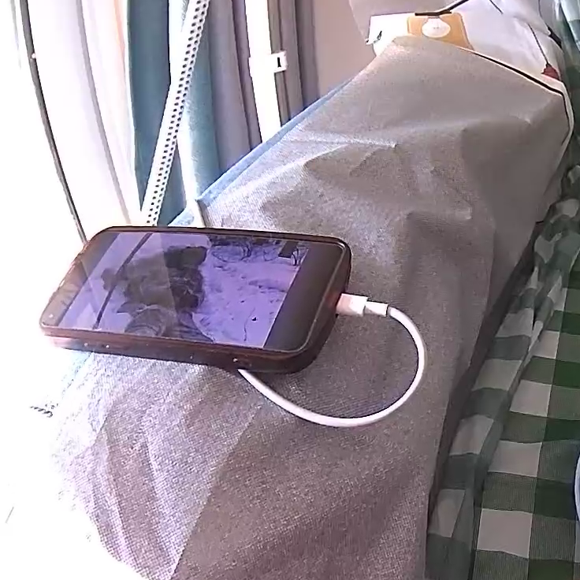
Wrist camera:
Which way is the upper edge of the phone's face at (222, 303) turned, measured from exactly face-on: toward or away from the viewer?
away
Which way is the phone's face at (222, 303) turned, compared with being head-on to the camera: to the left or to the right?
left
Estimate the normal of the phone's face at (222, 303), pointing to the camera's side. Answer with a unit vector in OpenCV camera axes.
x=-0.14, y=-0.71, z=-0.68
